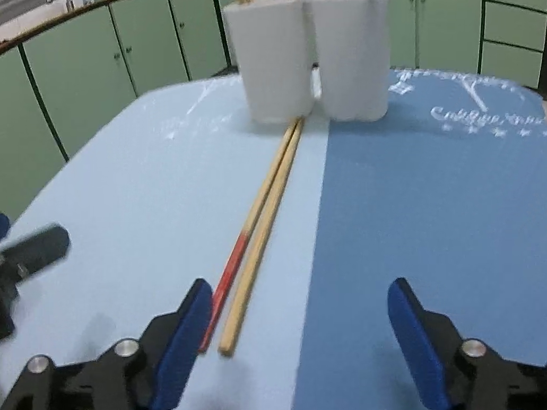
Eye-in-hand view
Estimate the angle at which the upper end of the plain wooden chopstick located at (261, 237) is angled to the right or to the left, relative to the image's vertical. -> To the right by 19 degrees.
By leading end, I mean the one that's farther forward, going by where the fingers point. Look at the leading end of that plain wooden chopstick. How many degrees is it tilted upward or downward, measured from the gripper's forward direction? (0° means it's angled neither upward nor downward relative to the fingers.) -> Upward by 27 degrees.
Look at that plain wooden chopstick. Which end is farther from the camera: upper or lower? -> The upper end.
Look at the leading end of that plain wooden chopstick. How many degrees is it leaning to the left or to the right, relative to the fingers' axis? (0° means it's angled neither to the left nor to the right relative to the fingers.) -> To the right by 10 degrees.
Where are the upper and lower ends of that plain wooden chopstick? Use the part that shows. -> (302, 120) and (223, 355)
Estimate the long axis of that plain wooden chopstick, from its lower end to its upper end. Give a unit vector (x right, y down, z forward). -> x=0.22, y=-0.66, z=0.72
